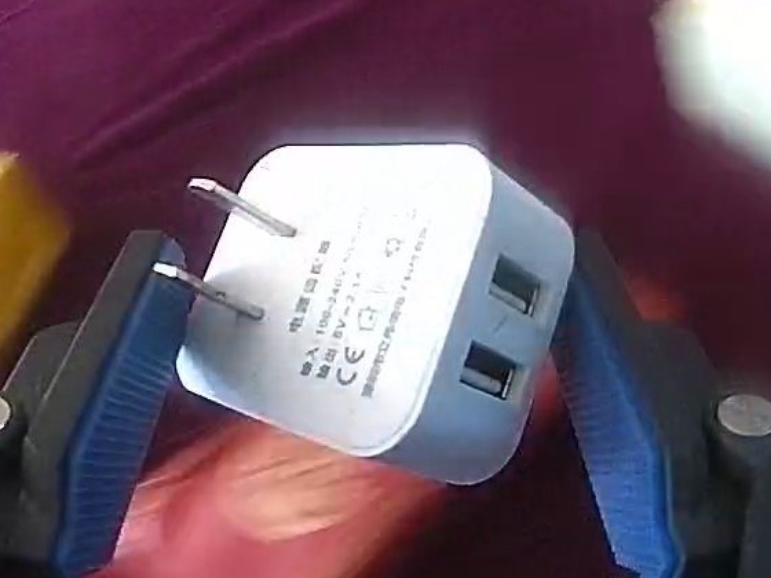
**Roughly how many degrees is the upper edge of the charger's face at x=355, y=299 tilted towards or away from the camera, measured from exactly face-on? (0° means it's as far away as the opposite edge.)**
away from the camera by 17 deg

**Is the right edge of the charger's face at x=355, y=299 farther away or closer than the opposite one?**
closer

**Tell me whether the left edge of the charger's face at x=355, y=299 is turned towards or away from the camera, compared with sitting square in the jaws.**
away from the camera

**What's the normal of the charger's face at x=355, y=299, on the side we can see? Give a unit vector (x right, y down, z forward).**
[-0.53, -0.25, -0.81]

